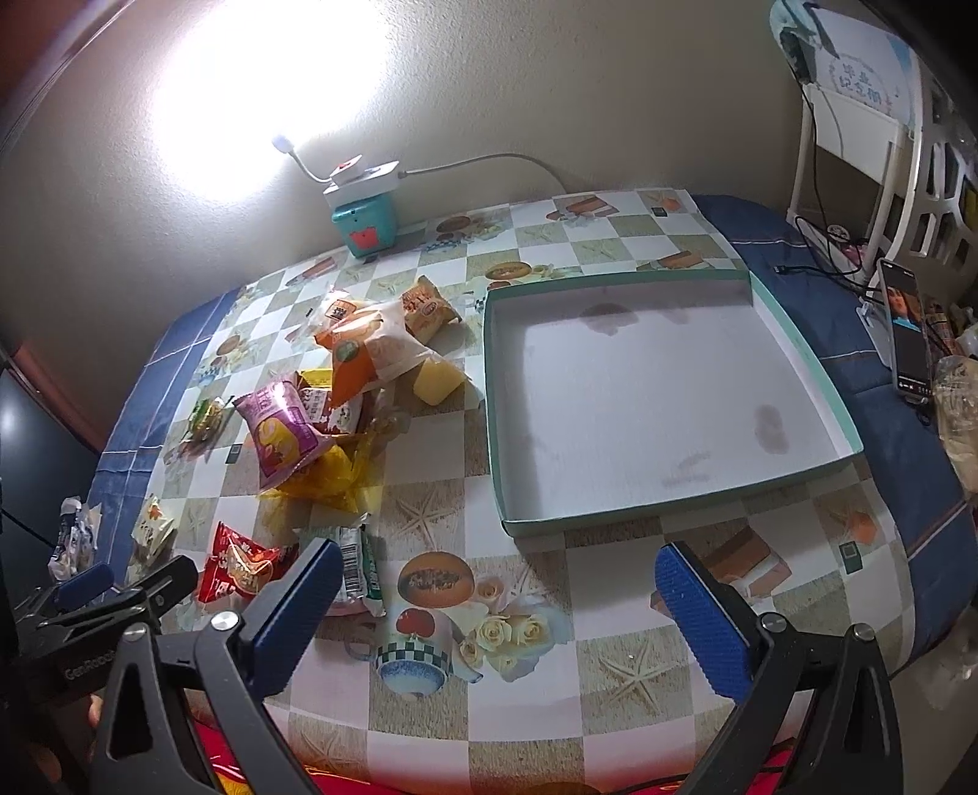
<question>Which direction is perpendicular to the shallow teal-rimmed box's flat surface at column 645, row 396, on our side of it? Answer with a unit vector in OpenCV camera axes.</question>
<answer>(-0.18, -0.61, -0.77)</answer>
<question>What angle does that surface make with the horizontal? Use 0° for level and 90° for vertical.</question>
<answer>0 deg.</answer>
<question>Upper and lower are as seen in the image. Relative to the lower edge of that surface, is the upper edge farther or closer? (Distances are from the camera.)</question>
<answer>Farther.</answer>
